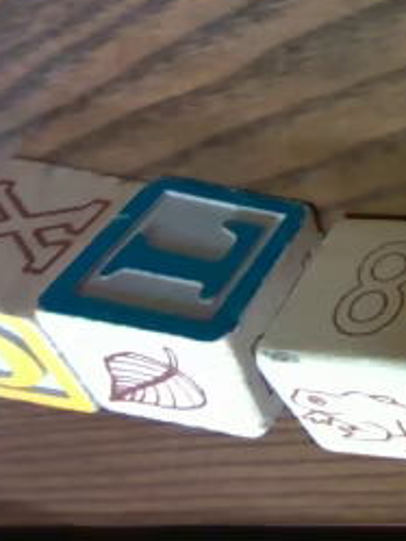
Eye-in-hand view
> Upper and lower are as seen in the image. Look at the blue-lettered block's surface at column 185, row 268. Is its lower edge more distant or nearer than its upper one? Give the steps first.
Normal (right, down, forward): x=-0.25, y=-0.65, z=-0.72
Result: Nearer
